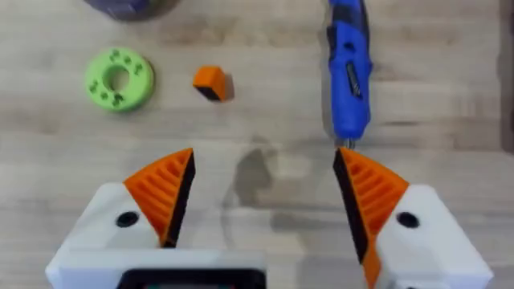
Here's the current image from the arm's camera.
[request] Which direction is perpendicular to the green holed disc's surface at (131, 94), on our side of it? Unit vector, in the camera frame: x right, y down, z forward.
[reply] [-0.06, -0.09, -0.99]
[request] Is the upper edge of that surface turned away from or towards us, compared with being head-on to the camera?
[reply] Away
